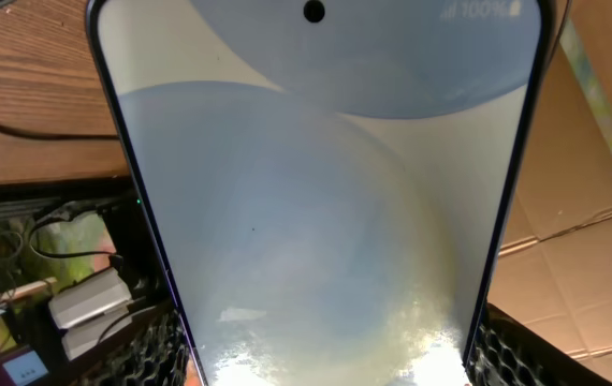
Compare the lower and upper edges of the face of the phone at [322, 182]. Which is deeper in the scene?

lower

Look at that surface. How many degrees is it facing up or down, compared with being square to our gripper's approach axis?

0°

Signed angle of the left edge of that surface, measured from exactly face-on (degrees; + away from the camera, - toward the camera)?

3

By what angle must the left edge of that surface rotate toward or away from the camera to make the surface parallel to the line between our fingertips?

turn it toward the camera by 1°

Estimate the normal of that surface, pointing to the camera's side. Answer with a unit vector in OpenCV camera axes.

(-0.10, 0.44, -0.89)

